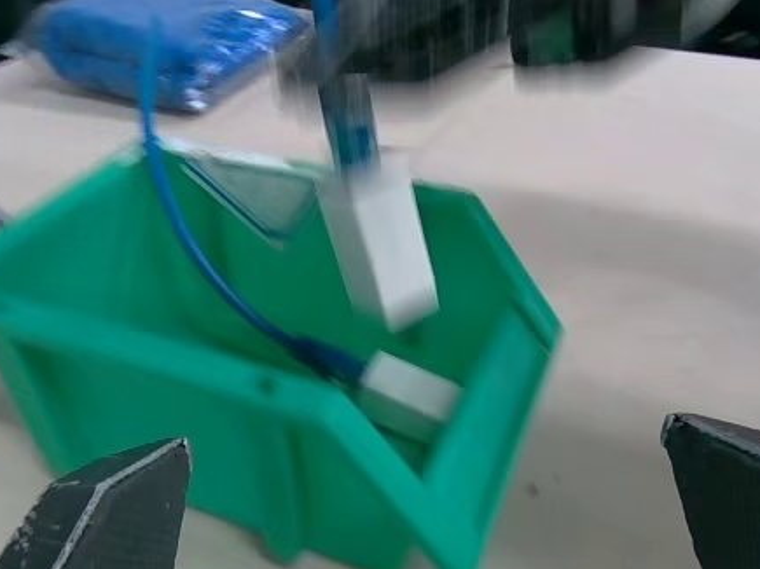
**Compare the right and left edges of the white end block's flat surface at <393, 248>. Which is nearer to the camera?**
The left edge

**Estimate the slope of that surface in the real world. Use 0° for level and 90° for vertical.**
67 degrees

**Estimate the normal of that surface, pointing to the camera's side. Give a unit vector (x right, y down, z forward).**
x=0.51, y=0.06, z=-0.86

